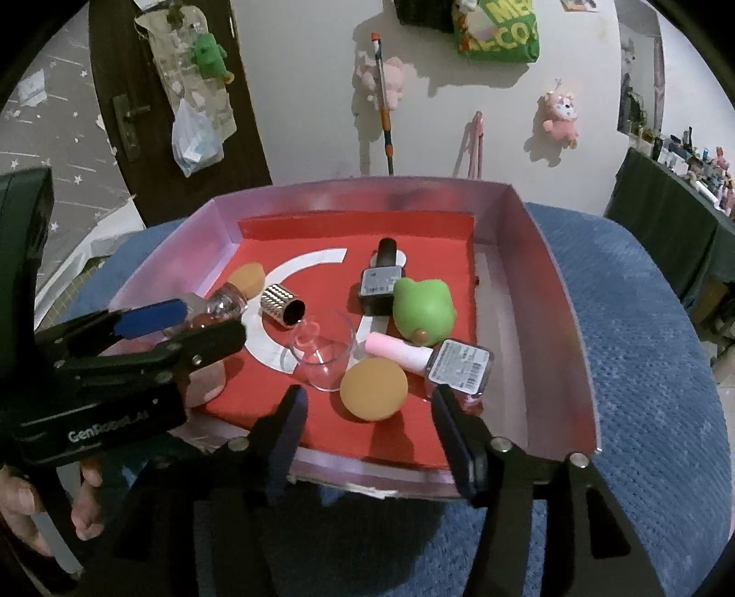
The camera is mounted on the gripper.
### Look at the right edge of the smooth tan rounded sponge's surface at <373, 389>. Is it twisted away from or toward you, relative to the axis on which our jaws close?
Toward.

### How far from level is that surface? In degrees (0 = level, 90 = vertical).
5°.

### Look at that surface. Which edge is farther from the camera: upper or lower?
Upper.

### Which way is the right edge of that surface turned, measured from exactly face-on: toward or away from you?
Toward.

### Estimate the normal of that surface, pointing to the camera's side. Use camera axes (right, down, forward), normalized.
[-0.18, -0.66, -0.73]

